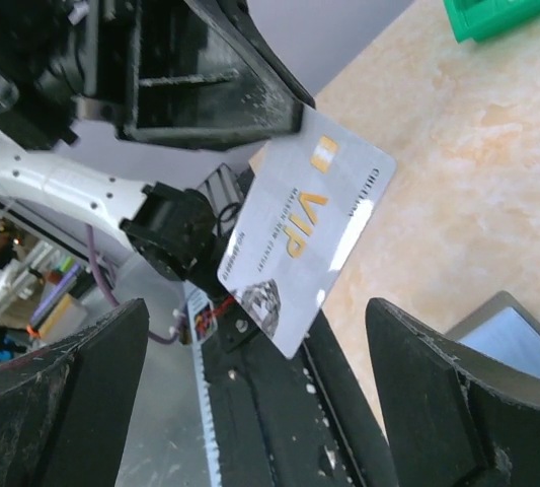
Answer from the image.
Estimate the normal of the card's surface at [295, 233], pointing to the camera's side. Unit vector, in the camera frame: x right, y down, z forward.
x=-0.71, y=0.02, z=-0.71
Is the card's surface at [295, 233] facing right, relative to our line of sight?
no
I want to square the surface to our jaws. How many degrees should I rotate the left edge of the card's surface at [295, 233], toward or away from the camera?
turn it toward the camera by 46 degrees
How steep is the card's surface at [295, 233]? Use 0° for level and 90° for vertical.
35 degrees
